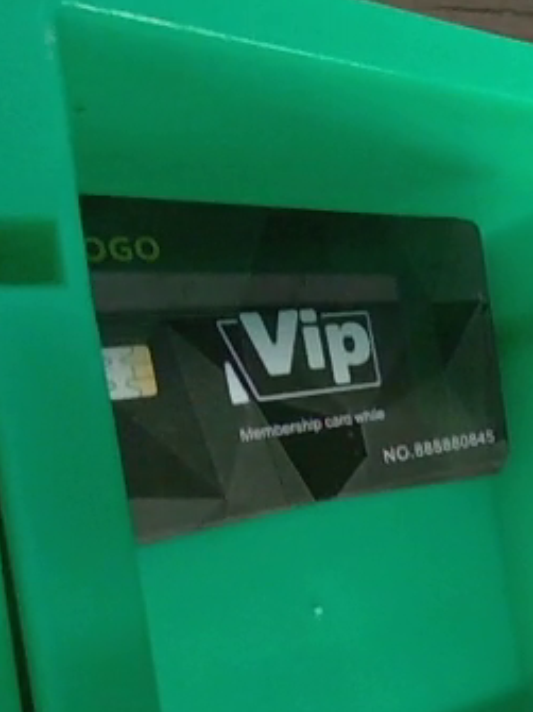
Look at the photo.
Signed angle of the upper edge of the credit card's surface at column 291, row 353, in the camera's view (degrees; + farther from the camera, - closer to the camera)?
9
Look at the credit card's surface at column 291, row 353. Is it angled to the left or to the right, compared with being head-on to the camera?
right
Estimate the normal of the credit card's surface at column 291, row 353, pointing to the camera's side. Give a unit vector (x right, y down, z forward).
x=0.36, y=-0.14, z=-0.92
